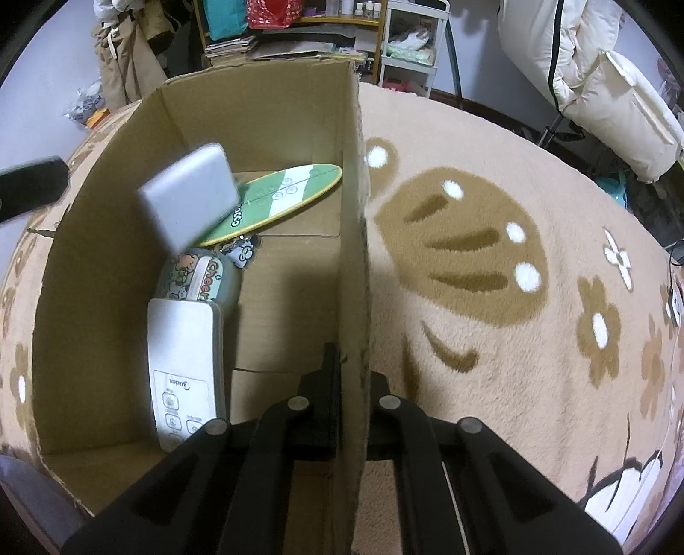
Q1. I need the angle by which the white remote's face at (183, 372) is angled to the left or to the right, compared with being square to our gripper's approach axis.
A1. 4 degrees to the right

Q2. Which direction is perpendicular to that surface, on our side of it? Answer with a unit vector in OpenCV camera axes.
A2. x=0.08, y=-0.10, z=-0.99

